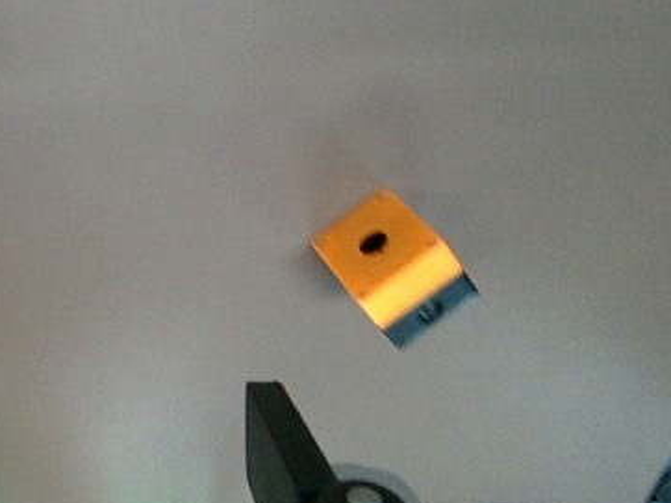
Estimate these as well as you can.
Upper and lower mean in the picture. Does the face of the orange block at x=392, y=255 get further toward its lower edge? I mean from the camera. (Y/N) N
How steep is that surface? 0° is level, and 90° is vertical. 90 degrees
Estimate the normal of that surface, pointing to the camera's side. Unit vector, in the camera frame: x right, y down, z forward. x=-0.43, y=-0.54, z=-0.72
